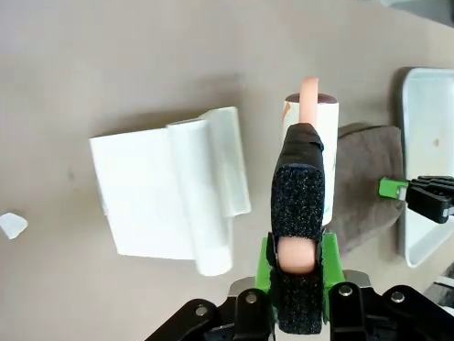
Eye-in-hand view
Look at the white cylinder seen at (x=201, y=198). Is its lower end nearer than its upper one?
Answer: no
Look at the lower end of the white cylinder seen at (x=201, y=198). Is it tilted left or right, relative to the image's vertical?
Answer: right
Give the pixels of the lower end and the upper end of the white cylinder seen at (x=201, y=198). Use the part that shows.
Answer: (x=221, y=274) and (x=184, y=121)
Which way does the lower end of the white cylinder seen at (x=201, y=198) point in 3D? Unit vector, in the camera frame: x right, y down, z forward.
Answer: [0.19, 0.95, 0.25]
